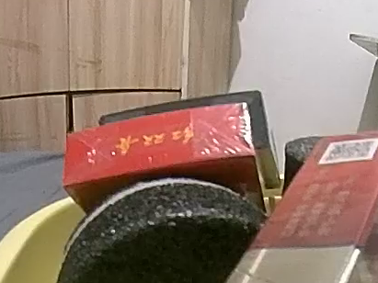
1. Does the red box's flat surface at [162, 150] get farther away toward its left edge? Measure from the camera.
Yep
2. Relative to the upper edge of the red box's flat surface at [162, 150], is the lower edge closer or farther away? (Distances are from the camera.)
Closer
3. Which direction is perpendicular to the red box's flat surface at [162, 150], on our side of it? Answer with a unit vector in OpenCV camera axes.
x=-0.16, y=-0.73, z=-0.67
